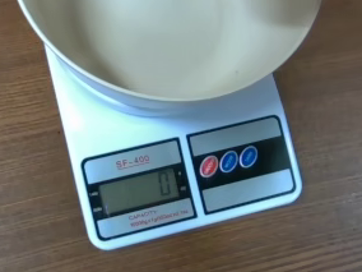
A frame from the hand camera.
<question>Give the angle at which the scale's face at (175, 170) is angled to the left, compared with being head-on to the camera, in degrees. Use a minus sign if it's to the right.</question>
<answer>-12</answer>
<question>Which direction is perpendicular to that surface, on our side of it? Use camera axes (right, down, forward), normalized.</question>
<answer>x=0.21, y=-0.12, z=-0.97</answer>
